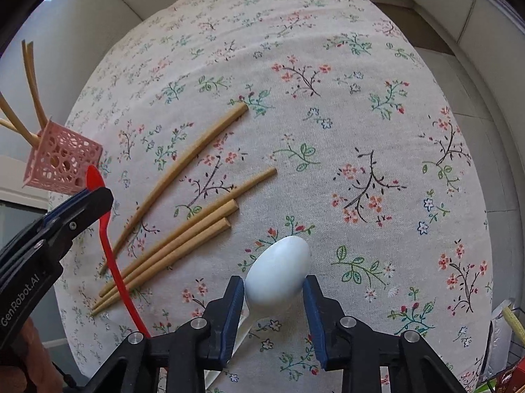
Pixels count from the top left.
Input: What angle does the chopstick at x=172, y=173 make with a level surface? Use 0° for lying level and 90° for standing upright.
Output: 0 deg.
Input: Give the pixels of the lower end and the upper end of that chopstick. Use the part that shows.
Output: x=112, y=253 and x=245, y=104
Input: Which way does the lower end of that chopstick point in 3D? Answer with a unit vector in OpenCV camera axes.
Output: x=-0.74, y=0.67, z=0.06
